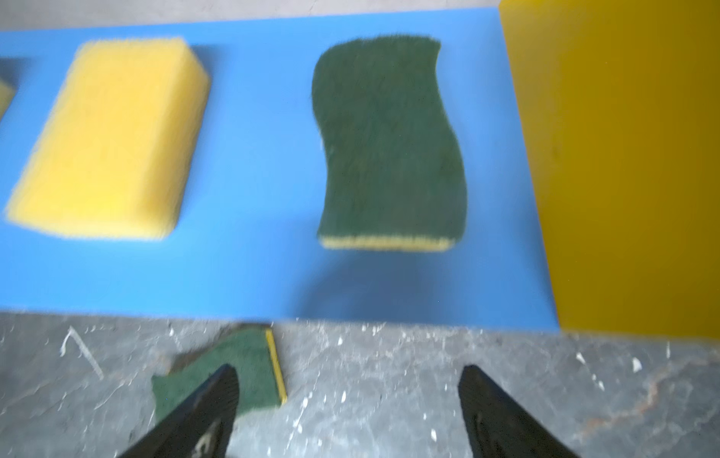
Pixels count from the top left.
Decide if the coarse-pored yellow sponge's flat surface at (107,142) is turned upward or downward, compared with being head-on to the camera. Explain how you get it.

Normal (right, down, forward): x=-0.01, y=-0.30, z=-0.96
Result: upward

